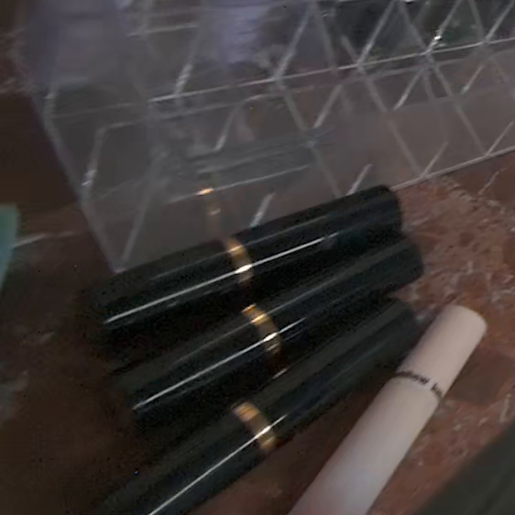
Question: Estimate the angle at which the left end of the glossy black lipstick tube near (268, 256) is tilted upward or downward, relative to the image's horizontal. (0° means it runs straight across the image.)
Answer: 20° downward

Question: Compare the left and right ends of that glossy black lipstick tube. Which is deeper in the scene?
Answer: the right end

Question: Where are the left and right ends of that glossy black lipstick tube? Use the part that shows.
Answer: (96, 318) and (400, 208)

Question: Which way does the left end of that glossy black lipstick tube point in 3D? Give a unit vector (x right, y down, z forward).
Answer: [-0.90, 0.31, -0.30]

